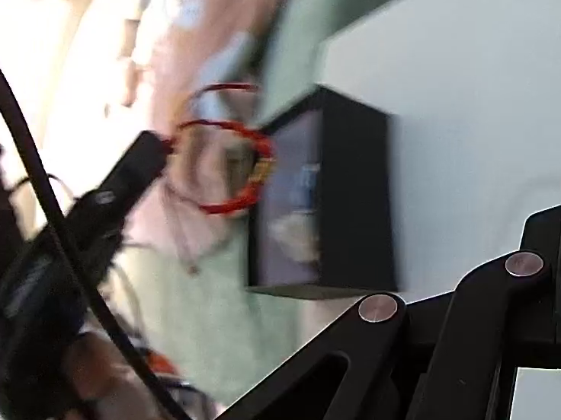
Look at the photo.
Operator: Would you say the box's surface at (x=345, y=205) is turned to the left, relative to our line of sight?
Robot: Nope
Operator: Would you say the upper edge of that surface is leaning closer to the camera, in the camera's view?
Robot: Nope
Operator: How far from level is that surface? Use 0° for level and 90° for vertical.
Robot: 88 deg
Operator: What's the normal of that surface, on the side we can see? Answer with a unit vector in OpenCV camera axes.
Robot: x=0.44, y=-0.18, z=-0.88
